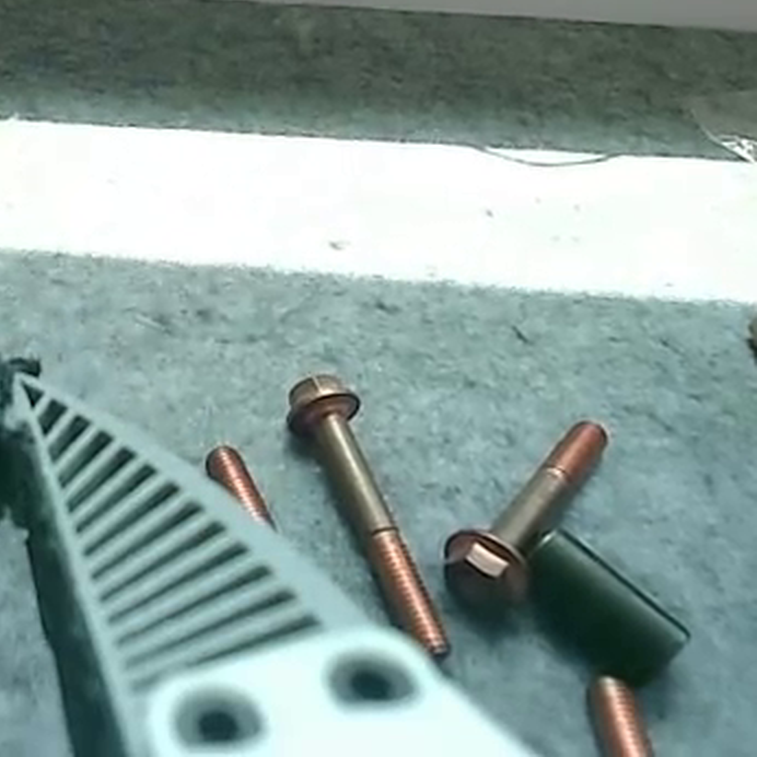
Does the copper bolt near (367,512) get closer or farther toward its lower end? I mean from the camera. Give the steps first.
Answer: Ends: lower (436,659); upper (305,380)
Axis, upper to lower (right, down, forward): (0.39, 0.79, -0.47)
Result: closer
